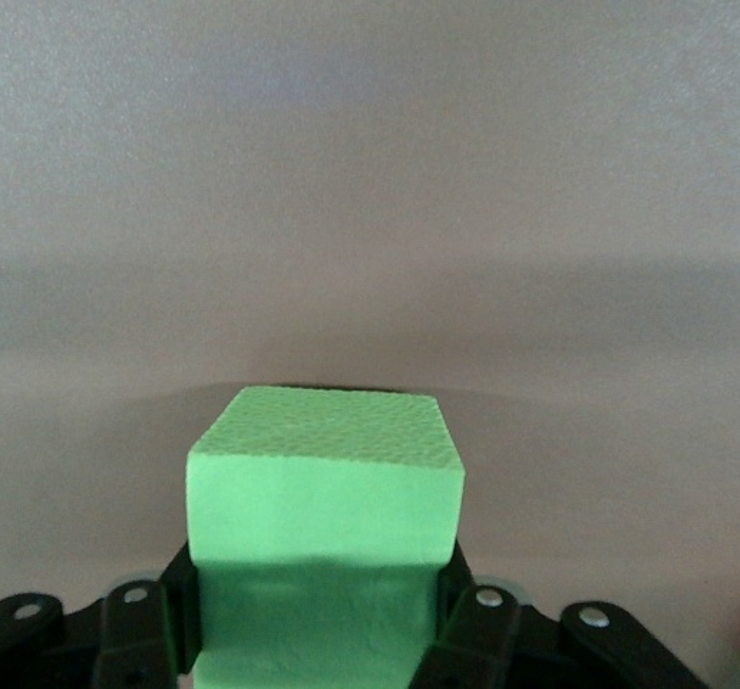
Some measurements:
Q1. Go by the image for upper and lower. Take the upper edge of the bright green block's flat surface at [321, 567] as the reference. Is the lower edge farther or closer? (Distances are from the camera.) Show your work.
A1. Normal (right, down, forward): x=0.03, y=0.15, z=-0.99
Result: Farther

